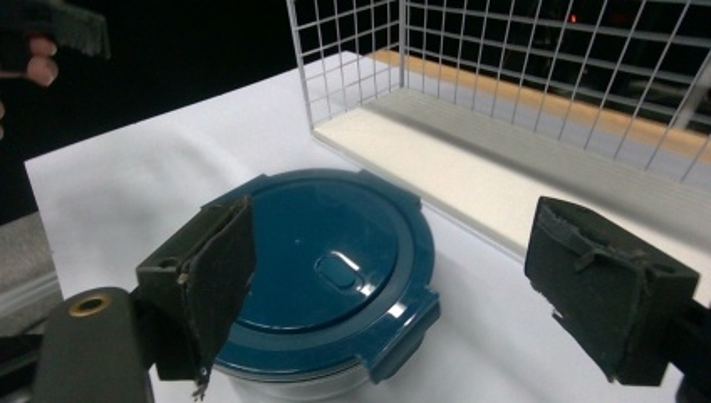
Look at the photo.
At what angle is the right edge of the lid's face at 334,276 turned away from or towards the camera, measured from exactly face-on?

towards the camera by 7 deg

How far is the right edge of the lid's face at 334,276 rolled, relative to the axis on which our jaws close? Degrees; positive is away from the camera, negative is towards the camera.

-4

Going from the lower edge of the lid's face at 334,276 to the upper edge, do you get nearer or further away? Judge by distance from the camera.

further away

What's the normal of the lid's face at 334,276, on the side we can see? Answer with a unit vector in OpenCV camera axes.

[-0.05, -0.75, -0.66]

